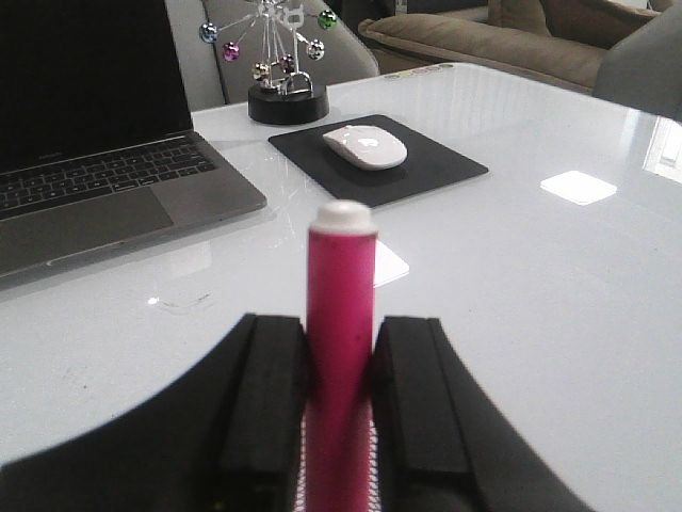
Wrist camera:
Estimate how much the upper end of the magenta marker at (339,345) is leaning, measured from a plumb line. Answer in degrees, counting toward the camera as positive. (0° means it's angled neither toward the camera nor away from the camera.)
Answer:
-19
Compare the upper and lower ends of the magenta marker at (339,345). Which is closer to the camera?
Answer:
upper
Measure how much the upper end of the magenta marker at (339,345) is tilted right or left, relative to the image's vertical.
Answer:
0°
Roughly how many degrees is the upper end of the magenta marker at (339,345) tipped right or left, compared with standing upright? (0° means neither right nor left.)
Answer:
0°
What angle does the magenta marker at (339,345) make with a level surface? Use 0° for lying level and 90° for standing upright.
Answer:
71°
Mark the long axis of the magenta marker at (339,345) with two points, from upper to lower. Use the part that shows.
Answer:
(340,200) and (339,511)
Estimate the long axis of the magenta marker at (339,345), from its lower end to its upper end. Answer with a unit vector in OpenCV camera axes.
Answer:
x=0.00, y=-0.96, z=-0.26
